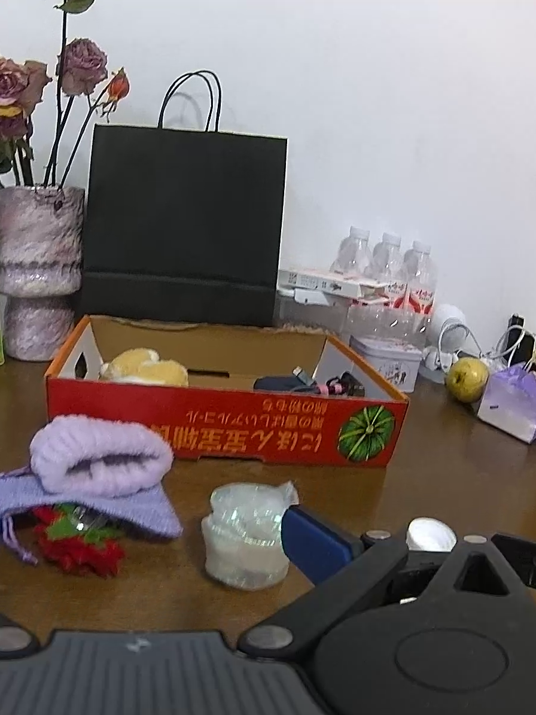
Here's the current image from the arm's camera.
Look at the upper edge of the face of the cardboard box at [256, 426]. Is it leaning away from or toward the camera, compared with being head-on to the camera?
toward
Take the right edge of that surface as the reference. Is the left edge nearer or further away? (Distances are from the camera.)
nearer
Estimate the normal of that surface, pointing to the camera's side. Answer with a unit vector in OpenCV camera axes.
(0.22, 0.35, -0.91)
